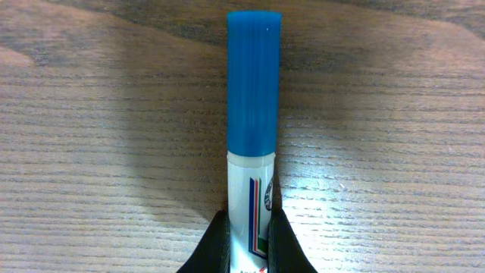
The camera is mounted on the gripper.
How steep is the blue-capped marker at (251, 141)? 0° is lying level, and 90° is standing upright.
6°
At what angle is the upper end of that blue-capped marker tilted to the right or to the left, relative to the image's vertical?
0°
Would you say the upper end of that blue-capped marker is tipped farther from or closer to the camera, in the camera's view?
Closer
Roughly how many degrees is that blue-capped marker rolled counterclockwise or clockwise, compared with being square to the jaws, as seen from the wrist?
CCW by 1°
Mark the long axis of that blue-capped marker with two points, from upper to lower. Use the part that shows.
(253, 11) and (250, 272)
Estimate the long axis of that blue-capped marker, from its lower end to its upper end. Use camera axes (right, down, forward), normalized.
(0.00, -0.97, -0.24)
